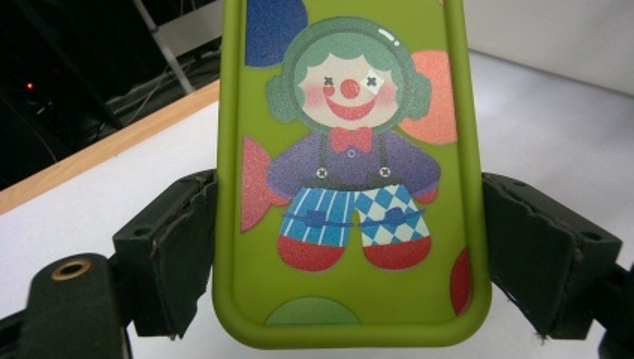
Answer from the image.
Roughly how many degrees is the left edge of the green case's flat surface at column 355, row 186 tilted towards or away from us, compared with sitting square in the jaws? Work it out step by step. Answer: Normal (right, down, forward): [0.02, -0.16, -0.99]
Line between the fingertips: [1.00, 0.00, 0.00]
Result: 1 degree towards
